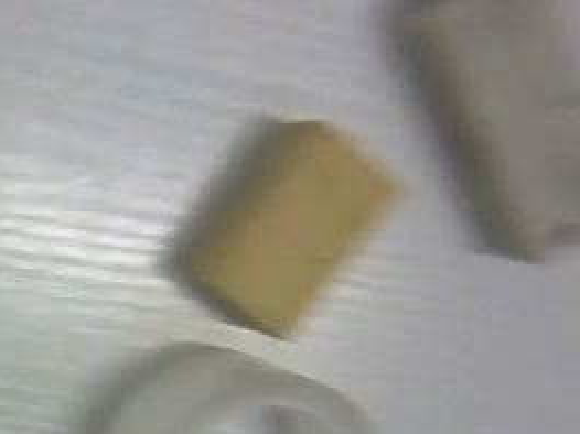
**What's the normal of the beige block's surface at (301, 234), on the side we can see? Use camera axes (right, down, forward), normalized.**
(0.52, 0.11, -0.85)

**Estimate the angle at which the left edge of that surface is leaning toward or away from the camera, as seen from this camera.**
toward by 32°

